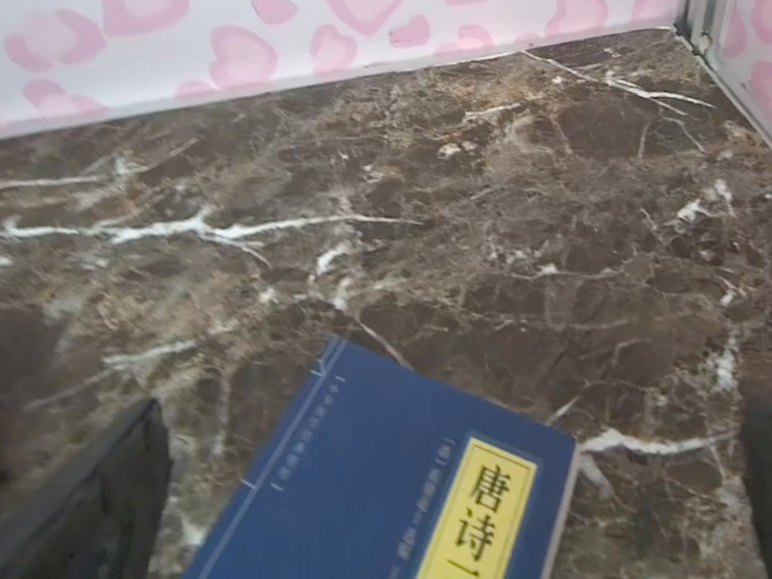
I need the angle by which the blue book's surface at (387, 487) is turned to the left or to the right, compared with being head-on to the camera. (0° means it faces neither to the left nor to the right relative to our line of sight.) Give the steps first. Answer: Normal (right, down, forward): x=-0.22, y=-0.56, z=-0.80
Result: Left by 13°
